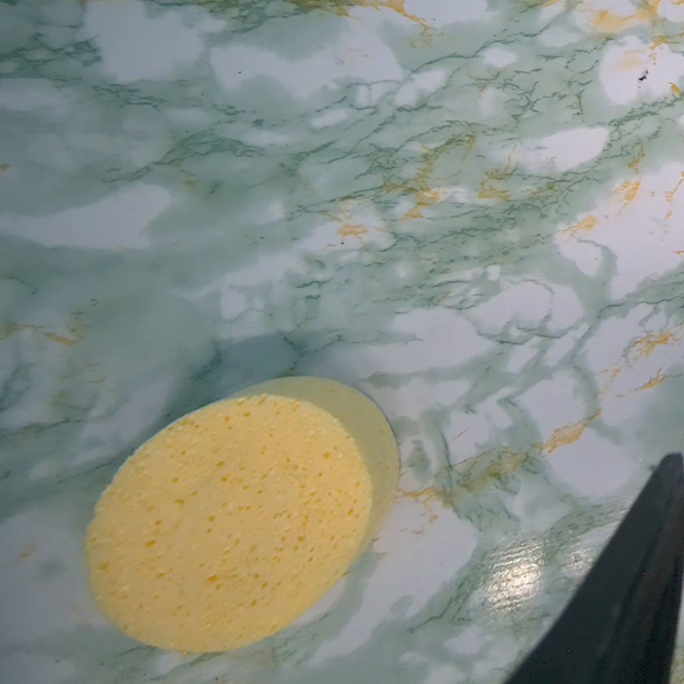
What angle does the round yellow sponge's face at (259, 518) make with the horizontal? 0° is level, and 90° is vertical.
1 degree
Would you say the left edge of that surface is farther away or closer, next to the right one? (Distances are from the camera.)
farther away
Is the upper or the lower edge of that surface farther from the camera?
lower
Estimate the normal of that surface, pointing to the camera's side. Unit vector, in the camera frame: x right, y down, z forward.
(-0.34, 0.14, -0.93)
